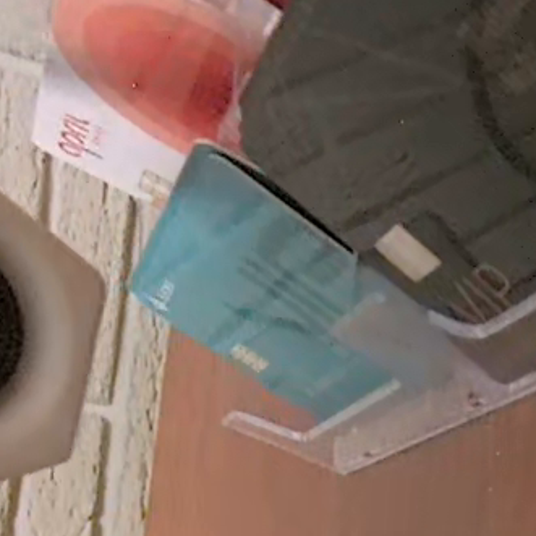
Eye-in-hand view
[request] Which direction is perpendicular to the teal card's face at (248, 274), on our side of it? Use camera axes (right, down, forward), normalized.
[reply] (-0.51, 0.77, -0.39)
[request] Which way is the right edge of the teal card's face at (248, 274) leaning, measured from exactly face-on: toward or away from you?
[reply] Toward
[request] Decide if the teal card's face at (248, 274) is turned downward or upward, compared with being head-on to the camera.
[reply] Down
